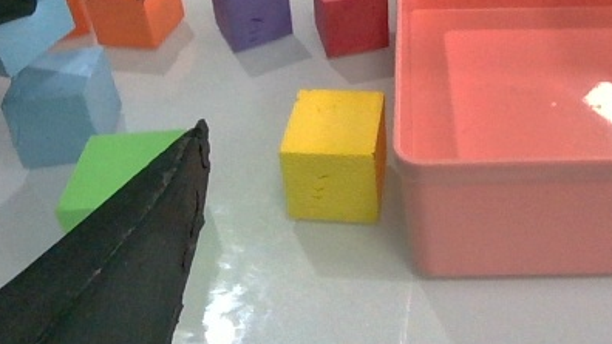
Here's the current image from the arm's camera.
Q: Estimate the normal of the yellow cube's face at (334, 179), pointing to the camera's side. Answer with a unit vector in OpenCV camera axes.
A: (-0.21, 0.72, -0.66)
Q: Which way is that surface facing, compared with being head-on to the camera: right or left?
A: Left.
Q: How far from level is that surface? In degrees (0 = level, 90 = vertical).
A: 90°.
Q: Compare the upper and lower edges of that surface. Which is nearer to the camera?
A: Upper.
